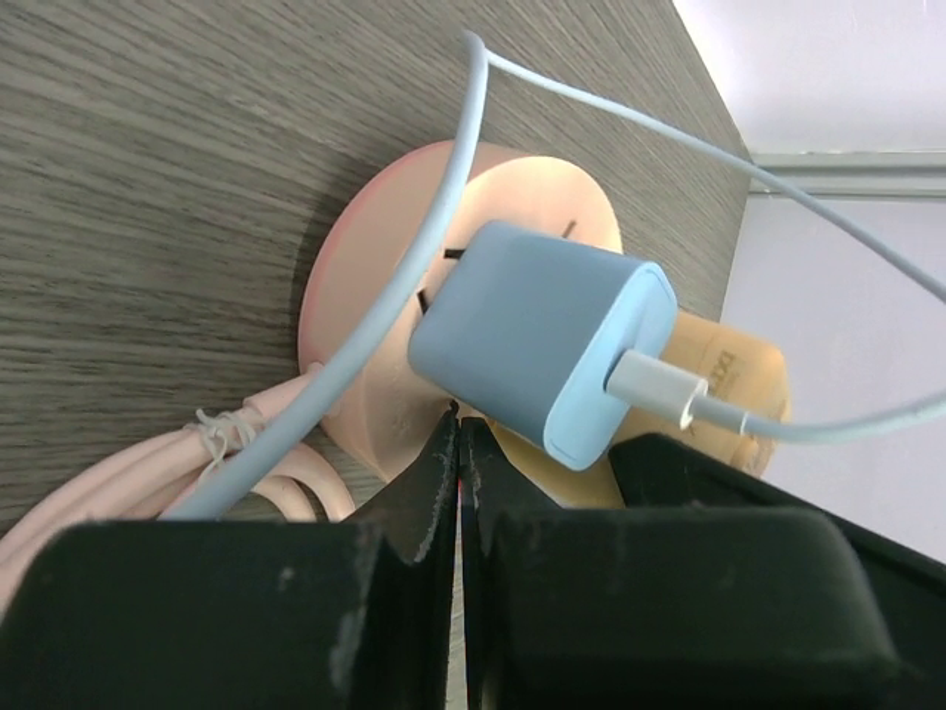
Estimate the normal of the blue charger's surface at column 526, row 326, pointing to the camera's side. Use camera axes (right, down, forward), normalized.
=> (-0.45, -0.42, -0.79)
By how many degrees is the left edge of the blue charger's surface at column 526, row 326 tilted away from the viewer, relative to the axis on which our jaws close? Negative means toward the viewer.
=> 27
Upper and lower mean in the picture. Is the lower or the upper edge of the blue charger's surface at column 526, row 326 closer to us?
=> lower
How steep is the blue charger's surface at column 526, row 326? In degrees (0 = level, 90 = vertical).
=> 88 degrees
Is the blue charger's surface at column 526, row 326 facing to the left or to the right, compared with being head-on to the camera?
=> left
